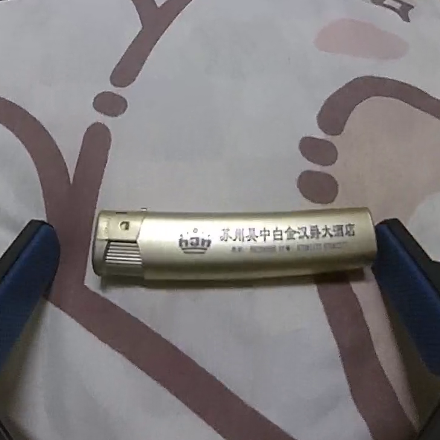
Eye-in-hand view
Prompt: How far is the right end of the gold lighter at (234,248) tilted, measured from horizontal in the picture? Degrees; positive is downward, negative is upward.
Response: -2

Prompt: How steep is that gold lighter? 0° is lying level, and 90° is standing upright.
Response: 0 deg

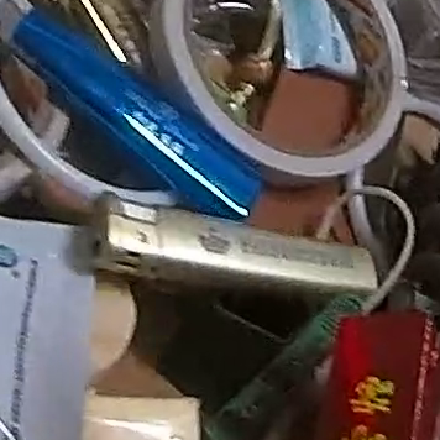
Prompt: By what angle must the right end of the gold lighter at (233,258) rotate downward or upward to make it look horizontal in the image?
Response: turn it upward by 9 deg

